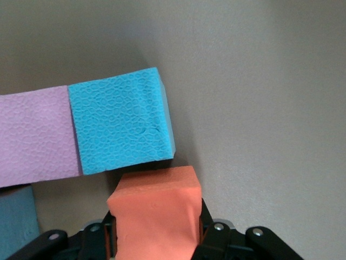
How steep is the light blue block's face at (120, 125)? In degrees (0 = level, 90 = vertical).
1°
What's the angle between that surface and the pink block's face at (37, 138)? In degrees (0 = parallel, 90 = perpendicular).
2°
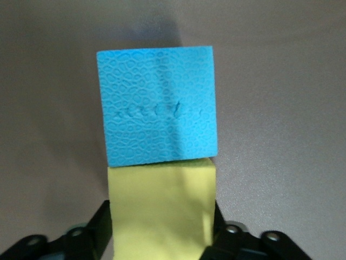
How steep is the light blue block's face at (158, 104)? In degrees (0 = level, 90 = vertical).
4°
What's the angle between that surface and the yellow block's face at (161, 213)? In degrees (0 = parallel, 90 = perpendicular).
0°
